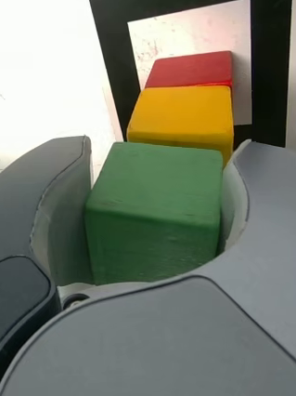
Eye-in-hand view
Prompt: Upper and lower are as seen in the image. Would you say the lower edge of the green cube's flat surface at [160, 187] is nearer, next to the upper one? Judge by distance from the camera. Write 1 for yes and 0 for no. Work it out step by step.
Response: Normal (right, down, forward): [-0.01, -0.70, -0.71]
Result: 1

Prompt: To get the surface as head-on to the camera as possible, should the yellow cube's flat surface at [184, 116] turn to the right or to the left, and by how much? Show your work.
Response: Normal (right, down, forward): [-0.08, -0.72, -0.68]
Result: turn it to the right by 5°

